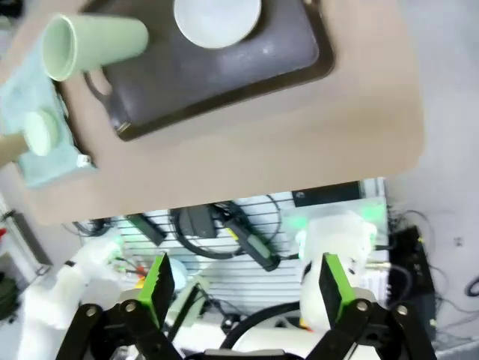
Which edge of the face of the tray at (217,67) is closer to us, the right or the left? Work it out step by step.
Normal (right, down, forward): x=-0.31, y=0.45, z=-0.84
Result: Right.
